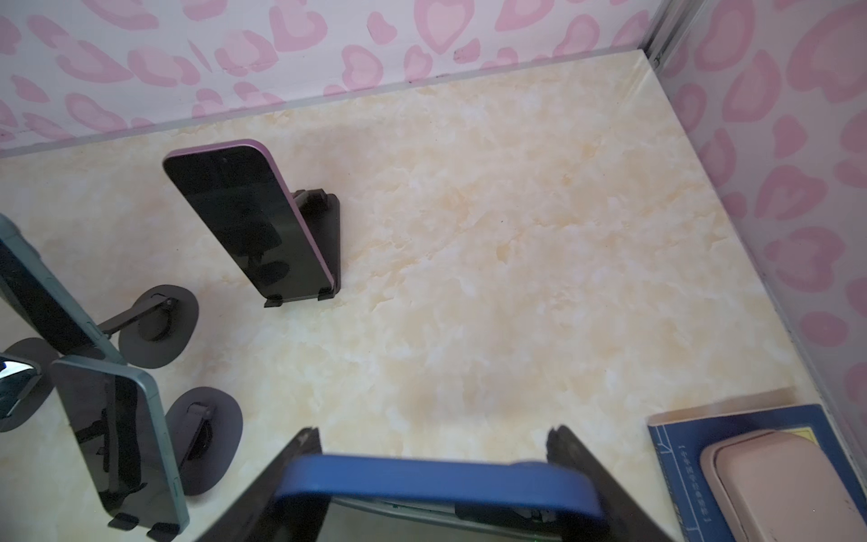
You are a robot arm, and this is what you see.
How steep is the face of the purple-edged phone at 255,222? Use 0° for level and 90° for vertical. 69°
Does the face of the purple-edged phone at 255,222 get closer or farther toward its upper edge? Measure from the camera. closer
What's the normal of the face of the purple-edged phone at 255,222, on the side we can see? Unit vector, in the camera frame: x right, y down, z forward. (0.08, 0.74, -0.67)
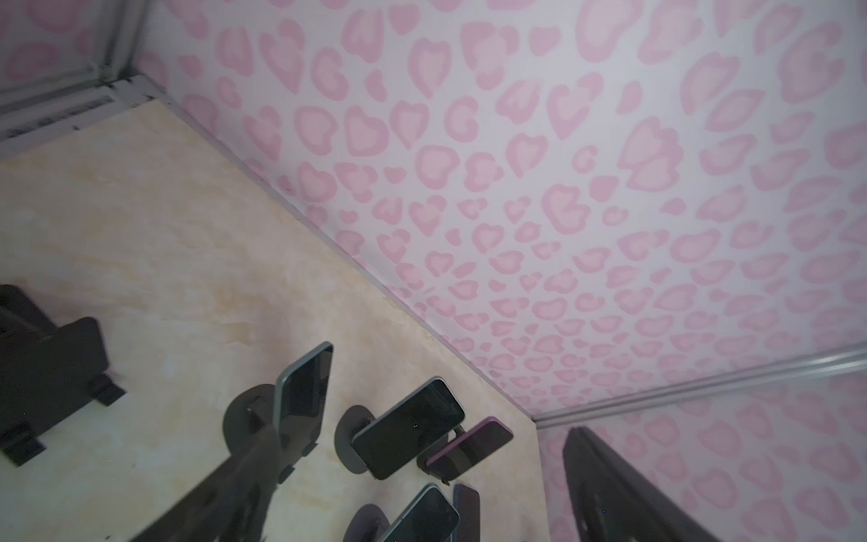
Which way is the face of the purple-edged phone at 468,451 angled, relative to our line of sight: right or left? right
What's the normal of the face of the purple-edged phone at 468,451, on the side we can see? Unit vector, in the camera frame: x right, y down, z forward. (0.16, 0.47, -0.87)
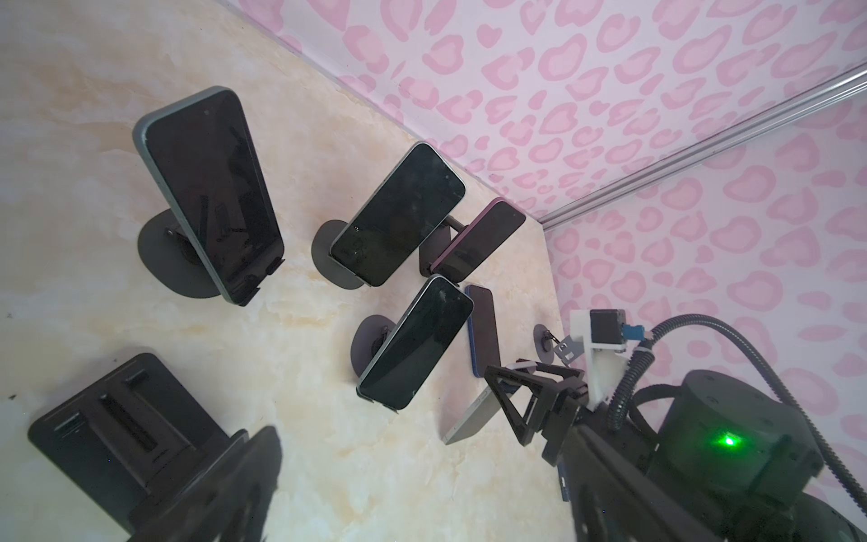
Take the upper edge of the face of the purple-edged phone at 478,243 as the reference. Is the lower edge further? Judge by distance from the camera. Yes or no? yes
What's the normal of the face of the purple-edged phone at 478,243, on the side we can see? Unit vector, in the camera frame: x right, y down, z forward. (0.29, 0.75, -0.59)
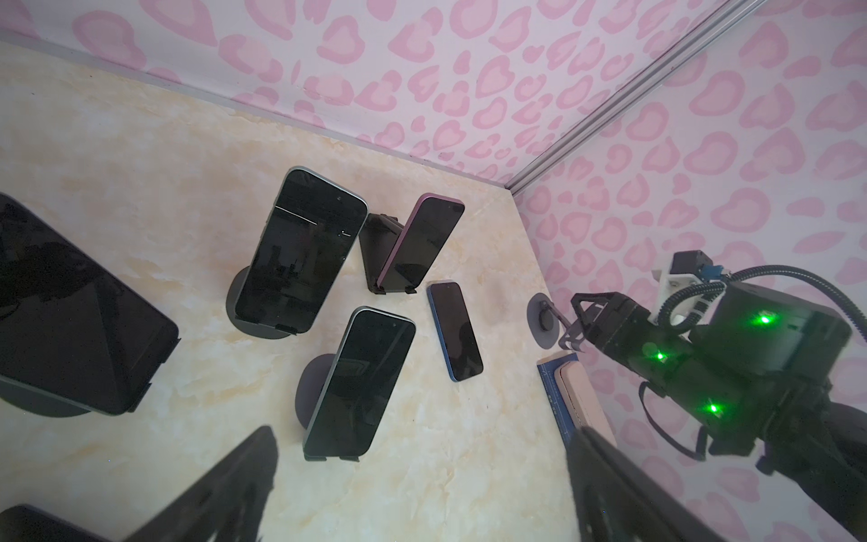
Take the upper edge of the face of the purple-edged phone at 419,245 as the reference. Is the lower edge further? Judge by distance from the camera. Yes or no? yes
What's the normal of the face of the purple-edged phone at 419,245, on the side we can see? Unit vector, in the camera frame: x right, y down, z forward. (0.45, 0.71, -0.54)
